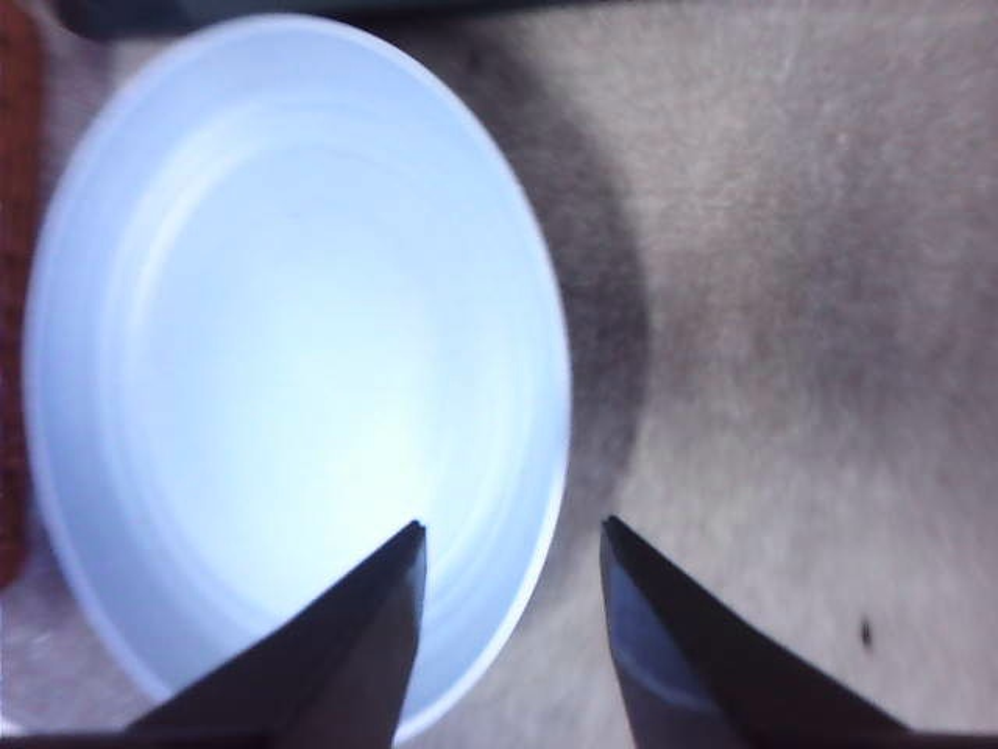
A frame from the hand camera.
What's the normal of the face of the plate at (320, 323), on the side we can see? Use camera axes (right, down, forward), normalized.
x=-0.46, y=0.03, z=-0.89

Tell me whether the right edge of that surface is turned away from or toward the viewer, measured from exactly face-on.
toward

